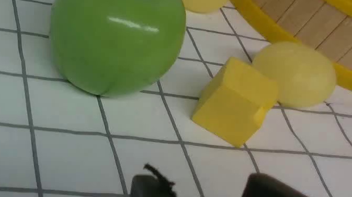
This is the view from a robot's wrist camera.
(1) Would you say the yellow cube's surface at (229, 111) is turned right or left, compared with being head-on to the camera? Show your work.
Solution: Normal (right, down, forward): x=-0.22, y=0.55, z=-0.81
Result: left
